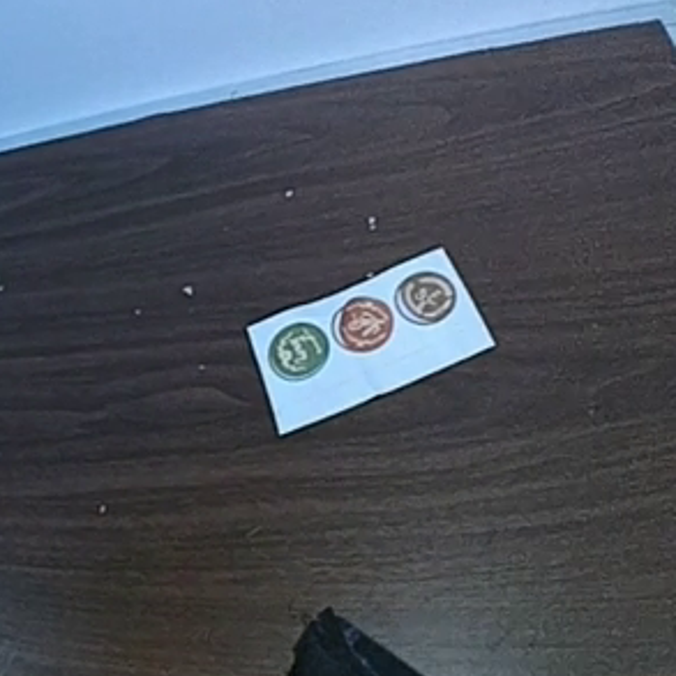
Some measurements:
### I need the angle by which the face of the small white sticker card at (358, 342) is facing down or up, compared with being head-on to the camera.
up by 32°

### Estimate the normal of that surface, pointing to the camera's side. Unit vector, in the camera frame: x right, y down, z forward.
[-0.17, -0.53, -0.83]

